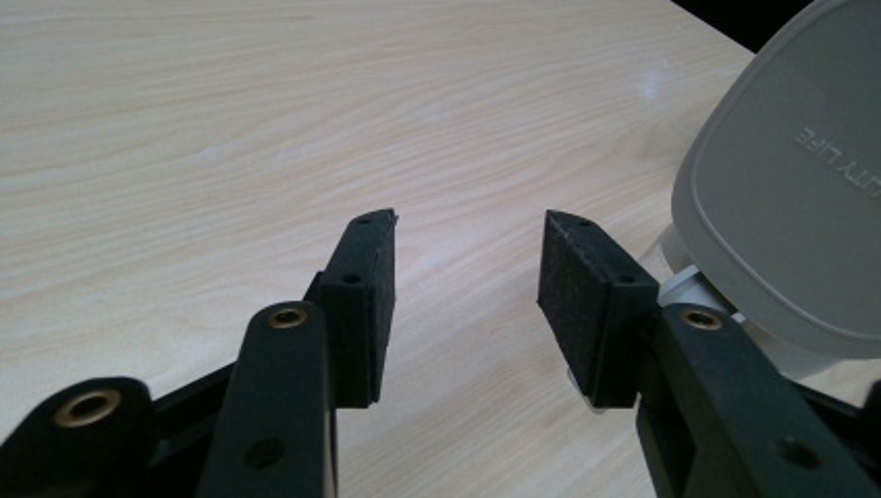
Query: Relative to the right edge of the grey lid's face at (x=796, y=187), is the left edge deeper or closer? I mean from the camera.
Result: Deeper.
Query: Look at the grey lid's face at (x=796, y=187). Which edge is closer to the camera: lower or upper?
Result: The upper edge.
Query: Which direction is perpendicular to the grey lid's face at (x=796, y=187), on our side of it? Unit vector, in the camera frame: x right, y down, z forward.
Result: x=-0.87, y=0.27, z=-0.40
